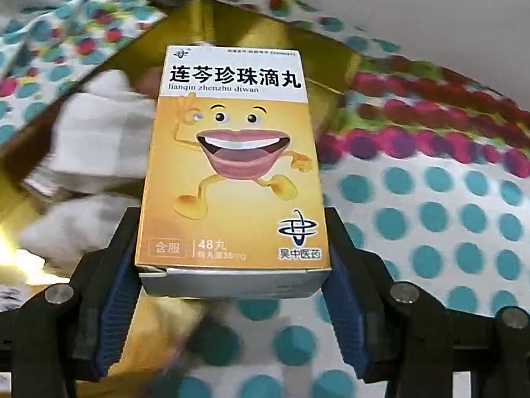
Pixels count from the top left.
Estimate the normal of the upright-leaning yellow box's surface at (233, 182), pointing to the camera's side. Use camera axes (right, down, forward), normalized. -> x=0.12, y=-0.46, z=-0.88
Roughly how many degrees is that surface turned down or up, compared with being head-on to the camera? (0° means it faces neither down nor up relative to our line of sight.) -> up by 30 deg
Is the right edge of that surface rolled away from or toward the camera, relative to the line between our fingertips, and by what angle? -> away by 3 deg
